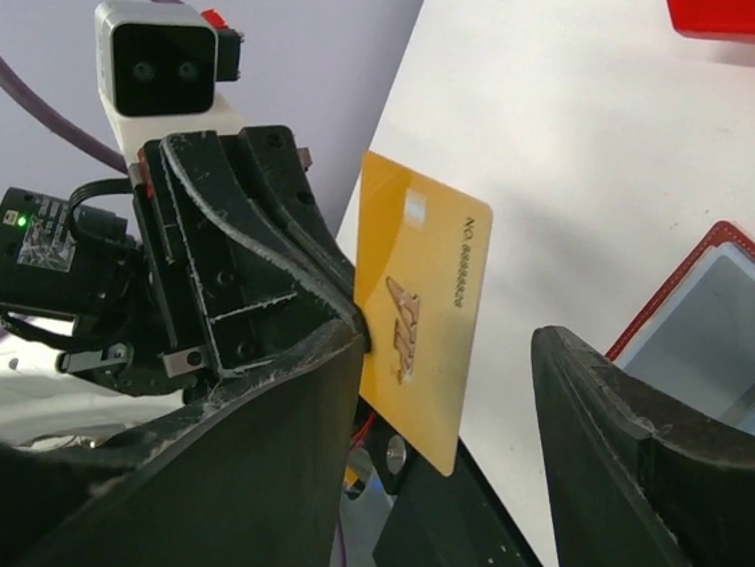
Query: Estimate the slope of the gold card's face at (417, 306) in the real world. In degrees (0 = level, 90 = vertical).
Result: 25°
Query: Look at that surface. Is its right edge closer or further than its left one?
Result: closer
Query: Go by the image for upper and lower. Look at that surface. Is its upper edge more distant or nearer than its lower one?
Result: nearer
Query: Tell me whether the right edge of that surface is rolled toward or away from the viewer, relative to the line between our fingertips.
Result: toward the viewer
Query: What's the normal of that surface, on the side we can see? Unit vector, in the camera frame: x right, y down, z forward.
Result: [-0.81, 0.20, -0.54]
